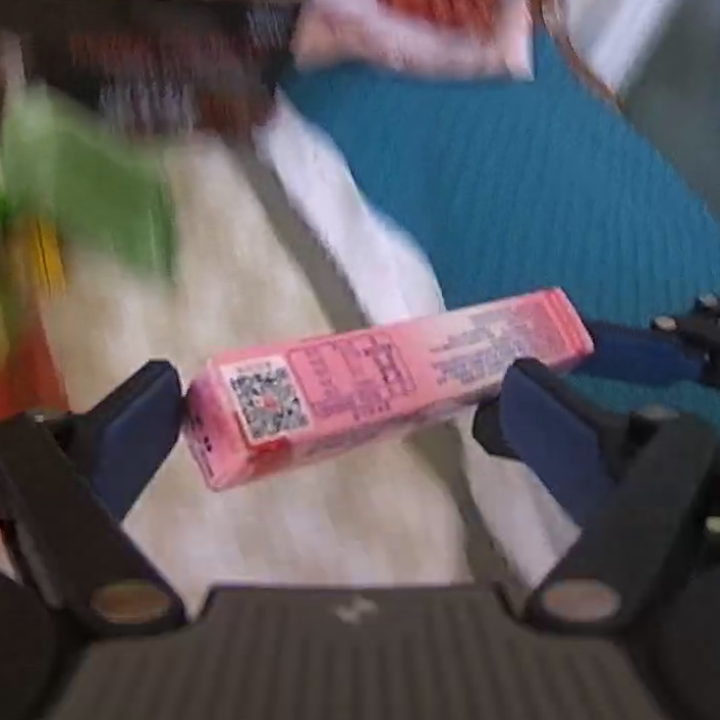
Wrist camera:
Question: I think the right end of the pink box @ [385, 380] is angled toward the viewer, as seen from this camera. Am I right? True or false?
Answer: False.

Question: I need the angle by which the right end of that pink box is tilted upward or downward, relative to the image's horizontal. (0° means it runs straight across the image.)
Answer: Up by 18°.

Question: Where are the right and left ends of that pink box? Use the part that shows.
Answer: [582, 313] and [186, 438]

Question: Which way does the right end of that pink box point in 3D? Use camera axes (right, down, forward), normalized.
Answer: x=0.75, y=-0.21, z=0.63

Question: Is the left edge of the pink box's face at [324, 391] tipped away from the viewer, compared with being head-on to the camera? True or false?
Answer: False.

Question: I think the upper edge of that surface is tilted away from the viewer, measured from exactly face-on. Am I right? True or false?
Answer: True.

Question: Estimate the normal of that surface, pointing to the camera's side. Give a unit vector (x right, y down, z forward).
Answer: x=0.45, y=-0.48, z=-0.75

